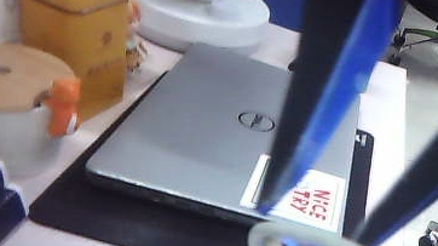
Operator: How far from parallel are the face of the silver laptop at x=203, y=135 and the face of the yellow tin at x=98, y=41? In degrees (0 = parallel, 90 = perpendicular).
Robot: 89°.
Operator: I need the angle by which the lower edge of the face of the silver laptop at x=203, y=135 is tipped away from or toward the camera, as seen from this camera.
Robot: Toward the camera by 57°.
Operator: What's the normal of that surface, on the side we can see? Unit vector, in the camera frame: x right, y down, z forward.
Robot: x=0.17, y=-0.84, z=-0.51
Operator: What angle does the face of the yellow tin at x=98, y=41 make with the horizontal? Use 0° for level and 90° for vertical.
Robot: 90°.
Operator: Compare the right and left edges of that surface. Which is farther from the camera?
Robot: The right edge.
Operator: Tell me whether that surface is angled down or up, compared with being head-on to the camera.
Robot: Down.
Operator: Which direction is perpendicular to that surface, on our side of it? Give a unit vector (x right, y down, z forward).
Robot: x=0.85, y=0.38, z=-0.37
